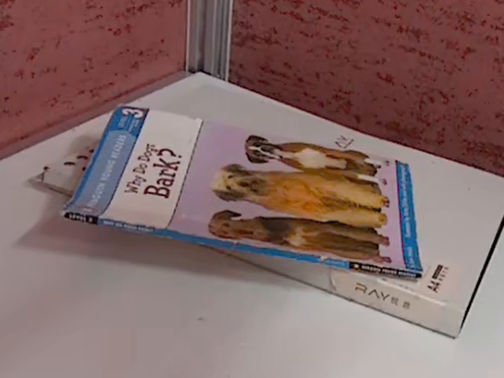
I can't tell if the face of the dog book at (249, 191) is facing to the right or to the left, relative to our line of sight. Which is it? right
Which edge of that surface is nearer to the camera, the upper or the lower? lower
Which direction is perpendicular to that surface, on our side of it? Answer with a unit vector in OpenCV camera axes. x=0.12, y=-0.85, z=-0.52
